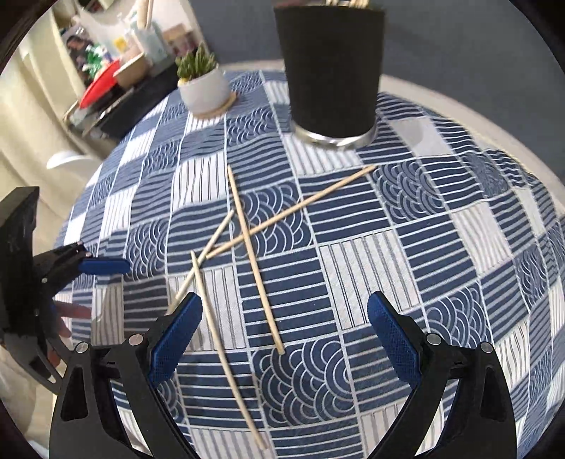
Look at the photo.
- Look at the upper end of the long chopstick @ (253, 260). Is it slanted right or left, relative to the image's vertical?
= left
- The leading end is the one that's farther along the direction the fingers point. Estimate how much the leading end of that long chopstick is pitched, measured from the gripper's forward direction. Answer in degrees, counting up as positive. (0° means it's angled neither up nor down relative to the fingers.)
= 49
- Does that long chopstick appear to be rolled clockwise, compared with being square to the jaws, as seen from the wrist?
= no
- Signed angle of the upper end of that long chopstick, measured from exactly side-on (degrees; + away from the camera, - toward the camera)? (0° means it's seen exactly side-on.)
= 26
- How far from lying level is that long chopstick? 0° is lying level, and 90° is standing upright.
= 1°
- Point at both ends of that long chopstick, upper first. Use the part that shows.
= (228, 165) and (282, 354)
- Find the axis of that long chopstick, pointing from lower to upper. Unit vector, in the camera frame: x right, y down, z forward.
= x=-0.30, y=-0.84, z=0.44
